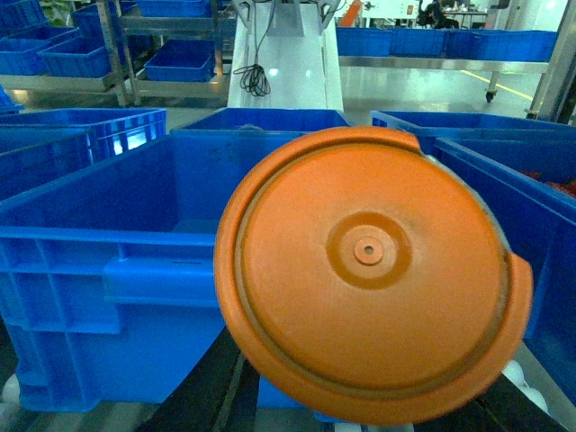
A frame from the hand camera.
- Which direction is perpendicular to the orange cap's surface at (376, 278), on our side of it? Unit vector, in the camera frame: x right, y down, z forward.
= [-0.04, -0.02, -1.00]
